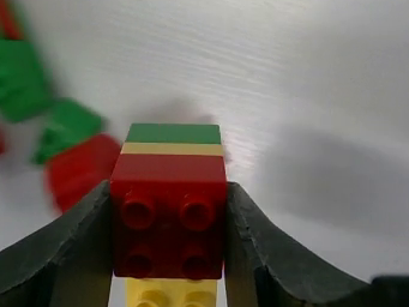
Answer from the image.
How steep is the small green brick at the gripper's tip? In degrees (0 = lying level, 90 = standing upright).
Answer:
21°
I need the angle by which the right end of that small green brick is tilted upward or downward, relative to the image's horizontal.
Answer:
1° downward
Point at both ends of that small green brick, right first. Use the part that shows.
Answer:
(x=220, y=135) and (x=126, y=133)
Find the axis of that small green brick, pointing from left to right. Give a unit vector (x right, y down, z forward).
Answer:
(1.00, 0.02, 0.04)
